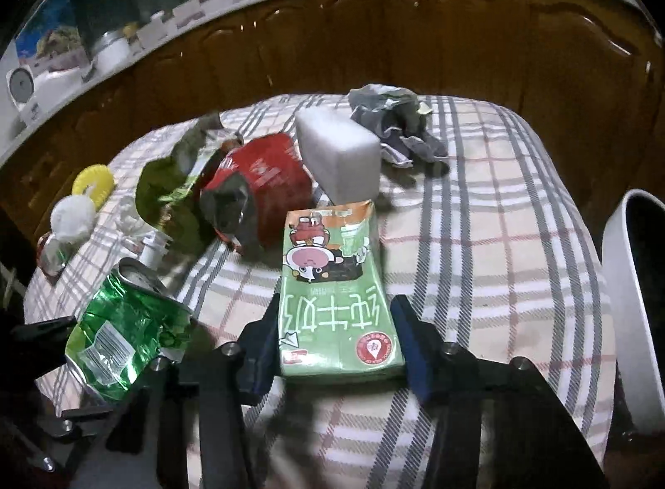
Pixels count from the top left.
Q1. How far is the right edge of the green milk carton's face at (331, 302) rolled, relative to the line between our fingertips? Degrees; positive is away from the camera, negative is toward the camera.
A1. -3

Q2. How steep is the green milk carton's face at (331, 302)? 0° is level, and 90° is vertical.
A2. 8 deg

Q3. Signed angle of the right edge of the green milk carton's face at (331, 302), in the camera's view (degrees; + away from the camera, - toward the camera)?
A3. -4

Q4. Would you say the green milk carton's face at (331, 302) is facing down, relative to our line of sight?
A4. no

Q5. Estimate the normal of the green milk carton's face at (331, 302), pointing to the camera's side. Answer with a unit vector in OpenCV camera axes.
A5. [-0.06, -0.55, -0.83]

